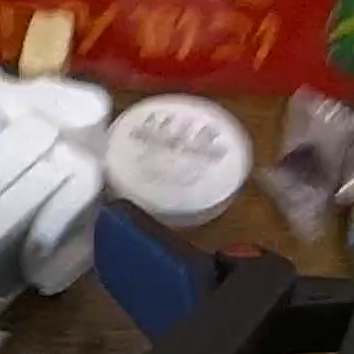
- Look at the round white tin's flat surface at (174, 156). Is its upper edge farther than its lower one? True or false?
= true
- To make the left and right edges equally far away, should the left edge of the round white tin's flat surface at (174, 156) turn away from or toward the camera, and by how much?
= turn it 9° away from the camera
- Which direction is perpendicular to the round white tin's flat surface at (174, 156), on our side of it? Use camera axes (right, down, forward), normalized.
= [0.13, -0.58, -0.81]
